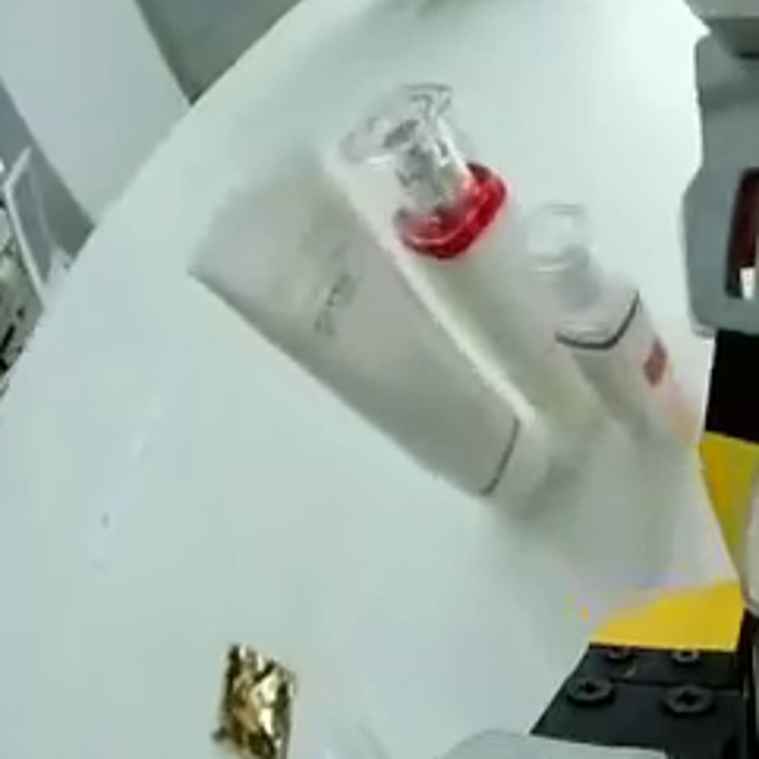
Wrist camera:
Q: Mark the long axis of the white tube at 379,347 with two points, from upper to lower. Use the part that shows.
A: 247,183 and 530,495
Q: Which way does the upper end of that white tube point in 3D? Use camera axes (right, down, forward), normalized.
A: x=-0.60, y=-0.56, z=-0.57
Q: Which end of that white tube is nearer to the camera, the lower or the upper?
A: upper
